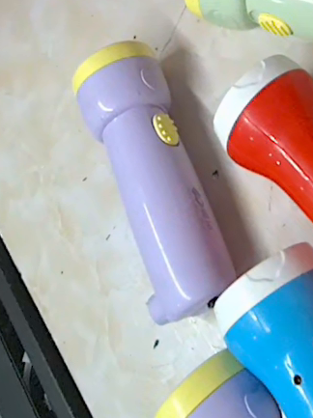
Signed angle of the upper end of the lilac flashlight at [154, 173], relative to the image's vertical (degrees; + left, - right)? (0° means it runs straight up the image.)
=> 20
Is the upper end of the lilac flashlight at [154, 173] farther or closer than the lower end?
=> farther
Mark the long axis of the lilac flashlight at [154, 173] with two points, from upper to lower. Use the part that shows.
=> [106, 46] and [205, 309]
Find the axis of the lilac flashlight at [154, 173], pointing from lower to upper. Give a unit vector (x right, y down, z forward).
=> (-0.37, -0.89, 0.25)
